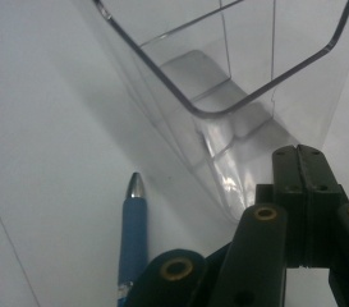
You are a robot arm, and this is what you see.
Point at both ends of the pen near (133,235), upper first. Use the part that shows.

(137,173) and (128,305)

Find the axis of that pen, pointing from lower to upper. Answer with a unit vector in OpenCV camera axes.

x=-0.01, y=-0.83, z=0.55

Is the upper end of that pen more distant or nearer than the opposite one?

More distant

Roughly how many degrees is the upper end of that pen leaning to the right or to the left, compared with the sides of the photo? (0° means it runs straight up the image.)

4° right

